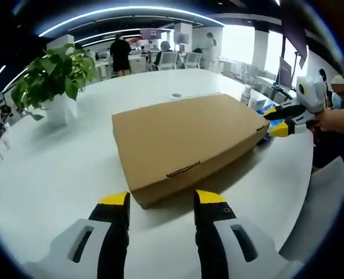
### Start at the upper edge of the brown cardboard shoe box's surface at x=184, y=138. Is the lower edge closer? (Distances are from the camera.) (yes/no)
yes

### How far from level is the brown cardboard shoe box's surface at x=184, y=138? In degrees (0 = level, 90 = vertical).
2 degrees

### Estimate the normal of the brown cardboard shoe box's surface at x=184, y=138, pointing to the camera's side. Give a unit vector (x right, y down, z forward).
x=0.06, y=-0.72, z=-0.69

